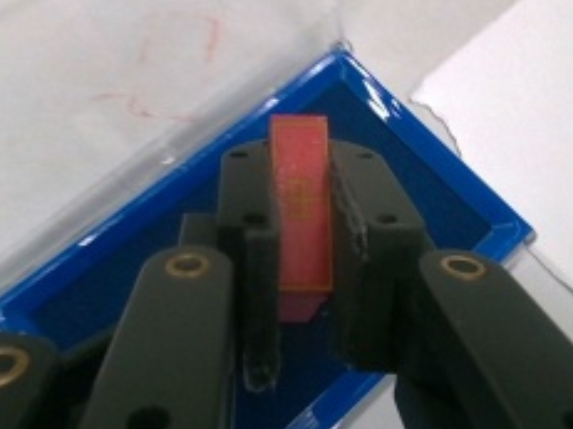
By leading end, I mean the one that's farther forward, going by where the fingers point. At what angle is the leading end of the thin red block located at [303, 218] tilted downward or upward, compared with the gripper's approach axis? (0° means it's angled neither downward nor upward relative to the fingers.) 56 degrees up
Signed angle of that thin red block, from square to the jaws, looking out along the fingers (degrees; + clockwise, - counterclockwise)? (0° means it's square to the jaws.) -3
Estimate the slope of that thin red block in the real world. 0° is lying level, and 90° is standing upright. 2 degrees
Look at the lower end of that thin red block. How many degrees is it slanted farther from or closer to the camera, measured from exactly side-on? 19 degrees closer
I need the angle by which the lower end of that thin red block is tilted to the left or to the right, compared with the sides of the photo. 4 degrees right
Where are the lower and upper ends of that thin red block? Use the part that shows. [310, 320] and [295, 113]
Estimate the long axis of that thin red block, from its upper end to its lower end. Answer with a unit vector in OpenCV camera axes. [0.06, 0.95, -0.32]
